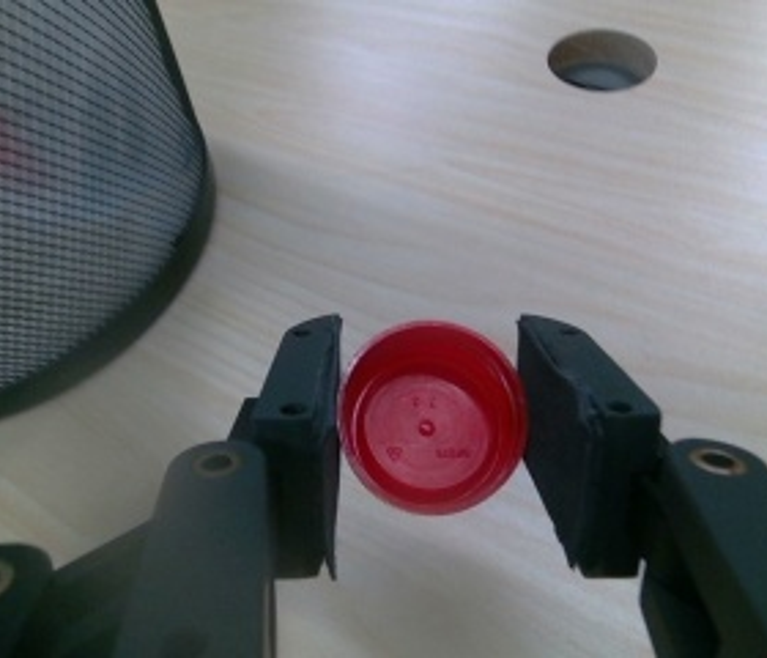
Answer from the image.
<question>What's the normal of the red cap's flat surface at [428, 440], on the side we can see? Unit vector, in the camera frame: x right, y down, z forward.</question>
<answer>(-0.02, -0.29, -0.96)</answer>
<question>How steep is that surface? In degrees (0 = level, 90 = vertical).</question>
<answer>17°.</answer>
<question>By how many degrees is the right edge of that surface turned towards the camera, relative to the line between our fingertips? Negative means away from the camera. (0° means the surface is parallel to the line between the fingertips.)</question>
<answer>2</answer>
